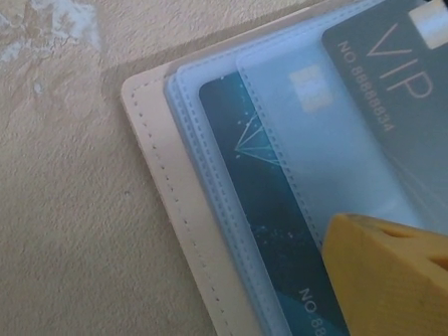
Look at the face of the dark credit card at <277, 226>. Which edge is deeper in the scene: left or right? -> the right edge
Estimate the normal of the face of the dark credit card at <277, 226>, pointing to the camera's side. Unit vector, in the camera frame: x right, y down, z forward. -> x=0.17, y=0.07, z=-0.98
